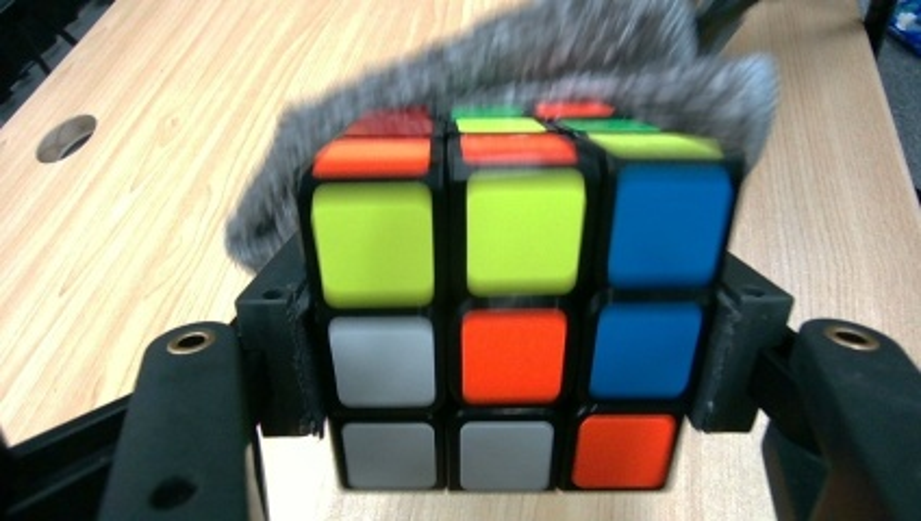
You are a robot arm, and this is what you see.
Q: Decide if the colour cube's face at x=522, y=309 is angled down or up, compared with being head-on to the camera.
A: down
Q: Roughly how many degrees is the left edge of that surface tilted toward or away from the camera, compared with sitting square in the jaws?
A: away from the camera by 1 degree
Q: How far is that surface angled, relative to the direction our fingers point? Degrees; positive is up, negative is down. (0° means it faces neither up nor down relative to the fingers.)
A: -4
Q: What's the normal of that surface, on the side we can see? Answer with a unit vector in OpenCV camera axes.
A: x=-0.02, y=0.37, z=-0.93
